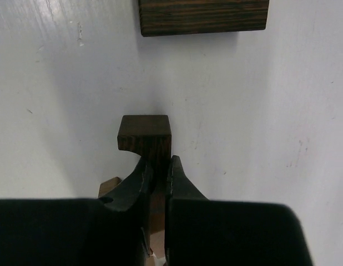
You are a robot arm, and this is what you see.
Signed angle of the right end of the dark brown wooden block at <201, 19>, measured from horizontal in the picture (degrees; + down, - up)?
-1
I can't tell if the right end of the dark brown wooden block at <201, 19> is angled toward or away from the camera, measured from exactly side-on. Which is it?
Away from the camera
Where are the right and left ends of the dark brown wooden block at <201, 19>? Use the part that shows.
<266, 19> and <140, 20>
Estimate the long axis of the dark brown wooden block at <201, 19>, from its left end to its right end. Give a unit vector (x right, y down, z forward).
[0.99, -0.08, 0.12]
